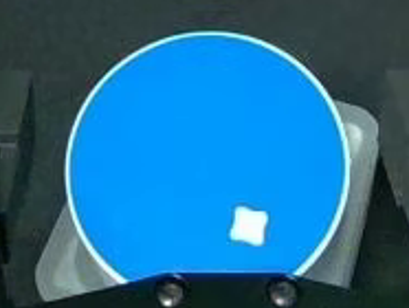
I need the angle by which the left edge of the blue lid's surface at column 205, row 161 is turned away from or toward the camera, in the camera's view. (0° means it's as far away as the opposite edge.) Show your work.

Normal (right, down, forward): (-0.08, -0.43, -0.90)
Result: Away from the camera by 5 degrees

